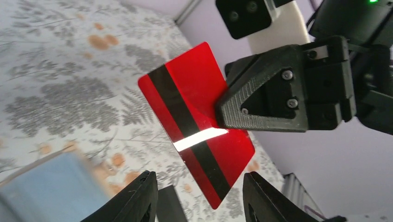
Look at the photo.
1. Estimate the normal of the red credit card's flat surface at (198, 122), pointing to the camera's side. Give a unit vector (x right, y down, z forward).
[0.61, -0.06, -0.79]
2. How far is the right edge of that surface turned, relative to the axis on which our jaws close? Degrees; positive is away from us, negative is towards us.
39
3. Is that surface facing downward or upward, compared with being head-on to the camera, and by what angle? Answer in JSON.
{"direction": "up", "degrees": 1}
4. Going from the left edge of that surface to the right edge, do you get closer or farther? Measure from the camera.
Farther.
